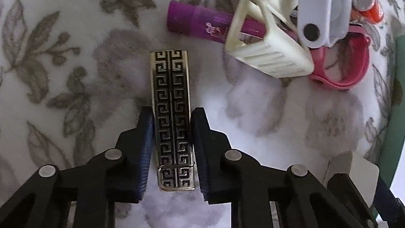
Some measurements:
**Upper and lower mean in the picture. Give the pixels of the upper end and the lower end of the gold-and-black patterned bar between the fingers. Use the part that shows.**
(169, 50) and (177, 190)

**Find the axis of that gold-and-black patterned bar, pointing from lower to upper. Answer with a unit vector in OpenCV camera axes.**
(-0.06, -0.99, -0.11)

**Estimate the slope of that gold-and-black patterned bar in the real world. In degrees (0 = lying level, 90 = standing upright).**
0 degrees

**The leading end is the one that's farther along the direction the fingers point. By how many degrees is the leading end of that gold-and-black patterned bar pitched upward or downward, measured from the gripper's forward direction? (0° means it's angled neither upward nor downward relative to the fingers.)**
up by 65 degrees

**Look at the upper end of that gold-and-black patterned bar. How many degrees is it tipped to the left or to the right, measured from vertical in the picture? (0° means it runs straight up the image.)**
left by 3 degrees

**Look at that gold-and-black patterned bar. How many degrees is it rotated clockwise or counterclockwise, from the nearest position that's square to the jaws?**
CCW by 4 degrees

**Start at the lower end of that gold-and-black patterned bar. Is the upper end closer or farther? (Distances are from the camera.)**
closer

